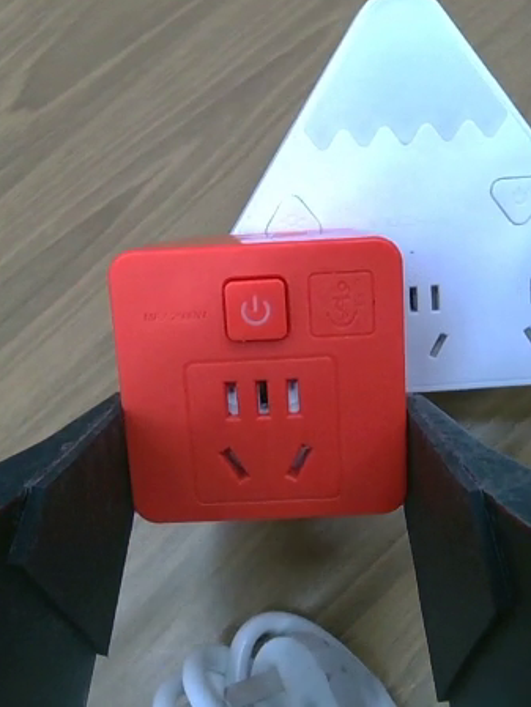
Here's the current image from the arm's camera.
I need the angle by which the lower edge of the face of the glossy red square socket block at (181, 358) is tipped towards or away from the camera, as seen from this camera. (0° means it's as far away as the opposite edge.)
9° away.
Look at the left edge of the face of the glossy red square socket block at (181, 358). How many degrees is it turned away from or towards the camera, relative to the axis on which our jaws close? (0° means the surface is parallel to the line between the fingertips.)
1° away.
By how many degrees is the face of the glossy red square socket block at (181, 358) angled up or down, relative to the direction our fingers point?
44° up.
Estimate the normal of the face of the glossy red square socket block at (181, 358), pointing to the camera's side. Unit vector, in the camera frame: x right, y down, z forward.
x=-0.06, y=0.15, z=-0.99
